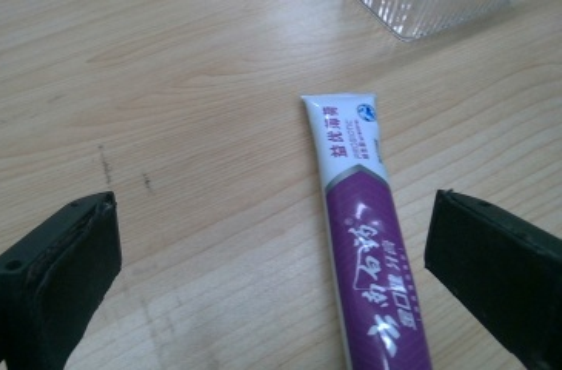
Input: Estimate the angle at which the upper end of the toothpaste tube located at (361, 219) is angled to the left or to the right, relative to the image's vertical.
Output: 11 degrees to the left
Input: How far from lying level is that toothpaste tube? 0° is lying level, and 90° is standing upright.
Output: 3 degrees
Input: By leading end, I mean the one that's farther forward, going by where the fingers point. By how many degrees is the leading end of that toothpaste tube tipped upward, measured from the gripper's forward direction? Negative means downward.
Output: 40
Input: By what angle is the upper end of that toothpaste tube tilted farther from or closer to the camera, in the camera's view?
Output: 29 degrees farther from the camera
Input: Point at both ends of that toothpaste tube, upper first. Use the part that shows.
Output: (335, 87) and (389, 369)
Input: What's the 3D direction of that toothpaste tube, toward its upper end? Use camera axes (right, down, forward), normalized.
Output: x=-0.05, y=-0.85, z=0.53
